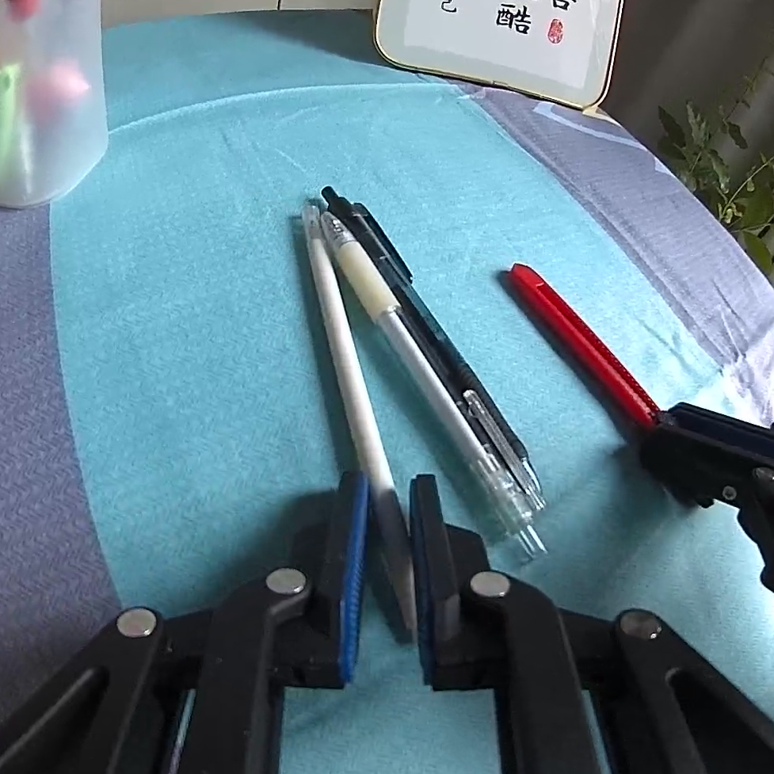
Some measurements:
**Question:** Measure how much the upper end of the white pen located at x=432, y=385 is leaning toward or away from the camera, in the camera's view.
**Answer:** 19 degrees away from the camera.

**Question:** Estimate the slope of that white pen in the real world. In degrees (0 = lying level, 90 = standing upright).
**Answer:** 2 degrees.

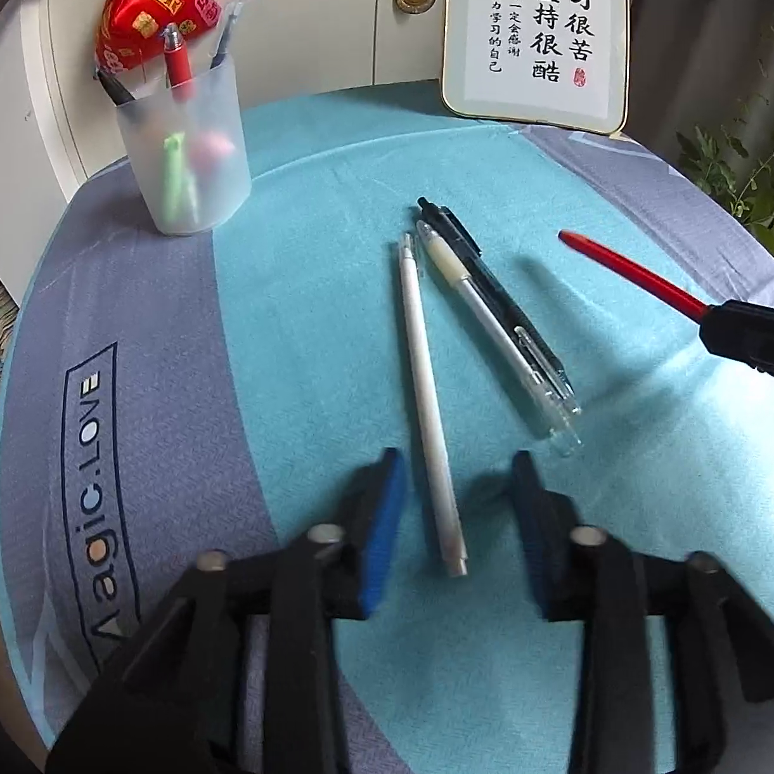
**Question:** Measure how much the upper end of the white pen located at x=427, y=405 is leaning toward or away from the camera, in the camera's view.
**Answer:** 32 degrees away from the camera.

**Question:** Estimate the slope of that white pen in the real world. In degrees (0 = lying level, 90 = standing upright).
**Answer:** 1 degree.

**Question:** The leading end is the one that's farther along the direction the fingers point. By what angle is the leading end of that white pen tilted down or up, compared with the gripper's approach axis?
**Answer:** 43 degrees up.

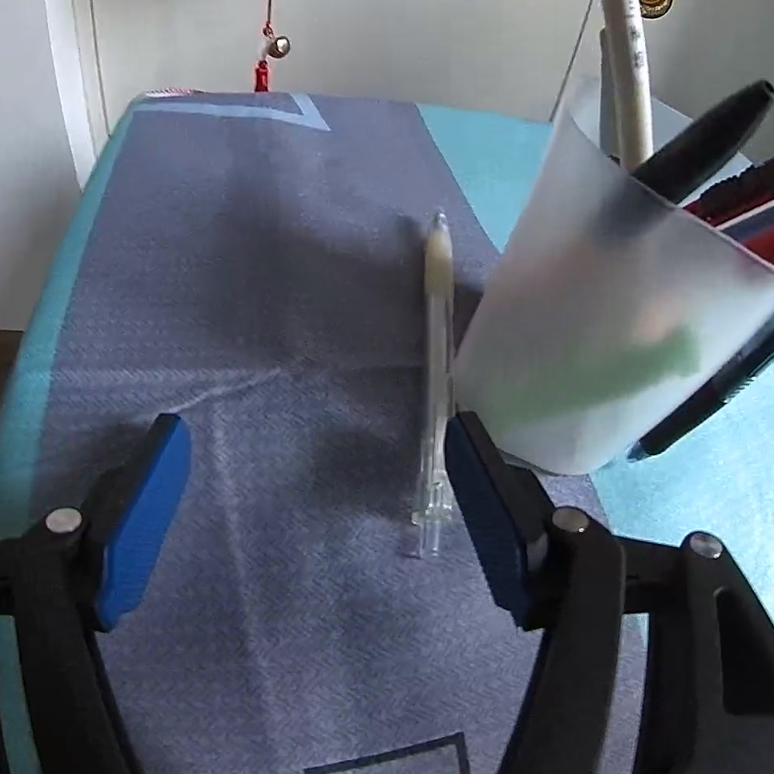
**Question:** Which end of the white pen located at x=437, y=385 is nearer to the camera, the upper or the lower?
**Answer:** The lower end.

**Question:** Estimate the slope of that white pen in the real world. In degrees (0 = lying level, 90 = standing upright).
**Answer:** 3 degrees.

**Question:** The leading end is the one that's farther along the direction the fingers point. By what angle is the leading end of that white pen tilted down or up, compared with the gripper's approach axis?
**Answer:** 35 degrees up.

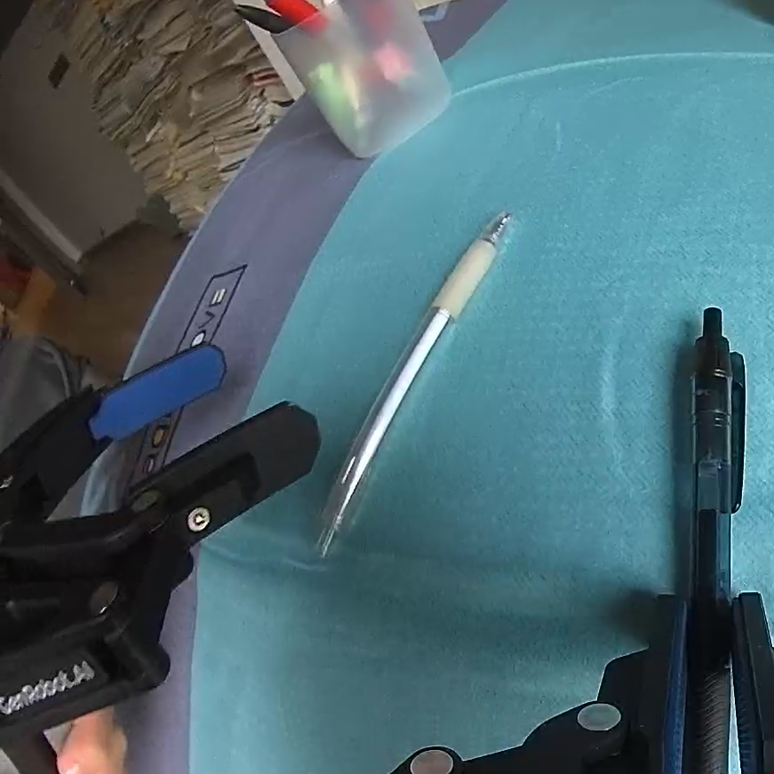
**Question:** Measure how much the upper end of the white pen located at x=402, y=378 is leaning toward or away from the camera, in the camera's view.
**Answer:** 7 degrees away from the camera.

